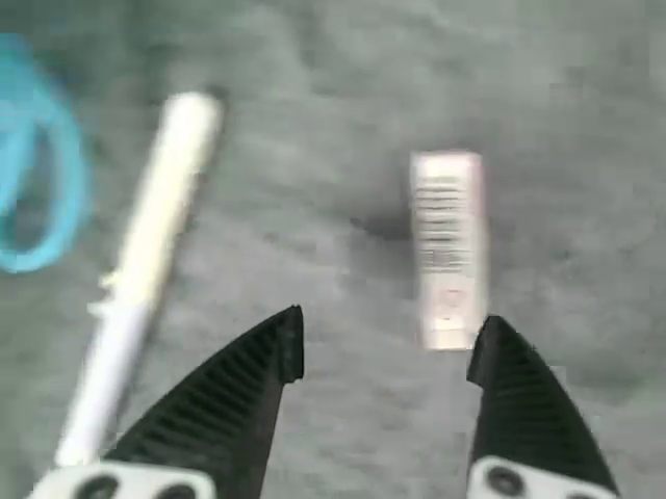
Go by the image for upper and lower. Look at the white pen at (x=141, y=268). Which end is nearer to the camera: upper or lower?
Upper
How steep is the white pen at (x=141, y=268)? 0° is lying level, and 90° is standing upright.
0°
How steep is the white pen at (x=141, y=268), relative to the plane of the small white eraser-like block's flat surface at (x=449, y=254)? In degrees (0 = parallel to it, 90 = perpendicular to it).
2°
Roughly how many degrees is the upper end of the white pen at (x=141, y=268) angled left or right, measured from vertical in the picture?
19° right
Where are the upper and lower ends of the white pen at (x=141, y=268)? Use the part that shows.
(x=200, y=91) and (x=74, y=468)
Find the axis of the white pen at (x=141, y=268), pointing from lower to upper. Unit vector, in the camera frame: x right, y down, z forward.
x=0.40, y=-0.87, z=-0.30
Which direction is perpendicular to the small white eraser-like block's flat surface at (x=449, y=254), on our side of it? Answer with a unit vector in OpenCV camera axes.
x=-0.13, y=0.30, z=-0.95
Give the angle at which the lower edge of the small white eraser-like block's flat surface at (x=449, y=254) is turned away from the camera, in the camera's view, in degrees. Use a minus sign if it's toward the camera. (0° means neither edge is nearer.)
18
